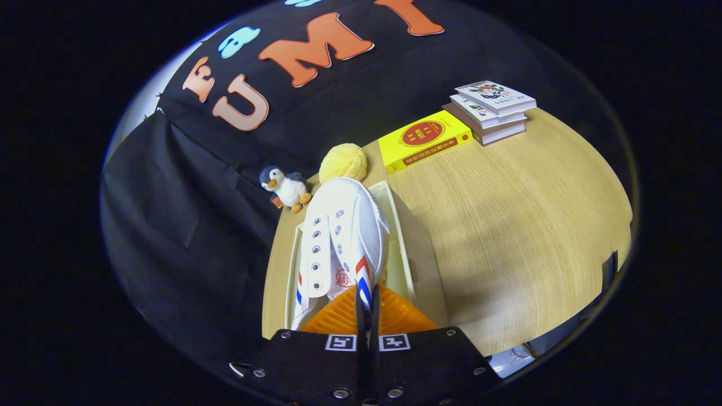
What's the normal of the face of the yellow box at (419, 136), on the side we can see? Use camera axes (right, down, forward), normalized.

(-0.57, -0.53, -0.63)

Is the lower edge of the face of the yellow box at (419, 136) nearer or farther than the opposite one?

nearer

